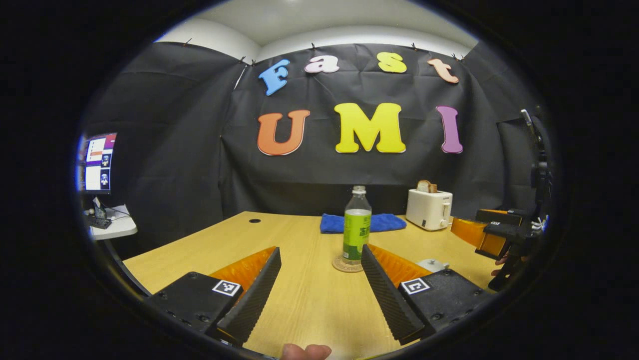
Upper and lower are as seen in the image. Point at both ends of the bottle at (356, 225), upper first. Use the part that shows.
(360, 185) and (350, 264)
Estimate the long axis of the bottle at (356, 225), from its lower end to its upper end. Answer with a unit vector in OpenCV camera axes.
(0.08, -0.99, 0.09)
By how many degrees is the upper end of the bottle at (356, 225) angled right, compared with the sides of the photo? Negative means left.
7
